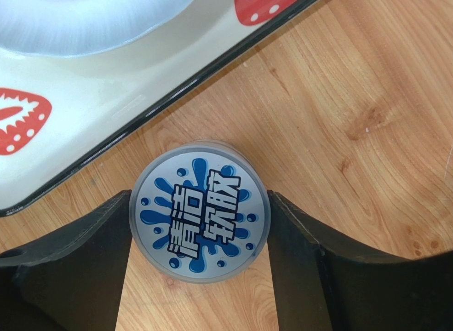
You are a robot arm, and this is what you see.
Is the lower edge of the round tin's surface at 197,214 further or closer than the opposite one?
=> Further.
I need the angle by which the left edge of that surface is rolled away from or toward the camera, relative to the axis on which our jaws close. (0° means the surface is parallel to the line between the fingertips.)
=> Away from the camera by 4 deg.
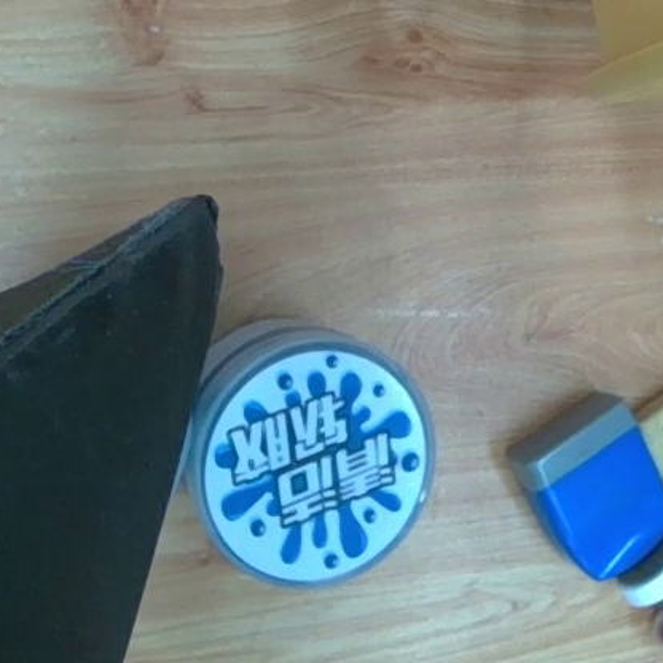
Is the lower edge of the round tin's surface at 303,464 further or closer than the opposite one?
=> Further.
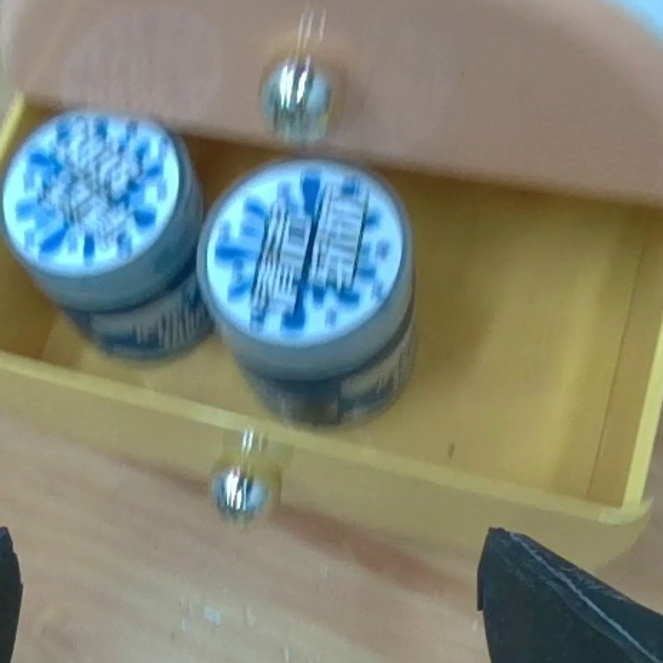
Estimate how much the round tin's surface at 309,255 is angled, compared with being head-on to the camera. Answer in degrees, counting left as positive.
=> 8
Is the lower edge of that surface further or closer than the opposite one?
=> Closer.
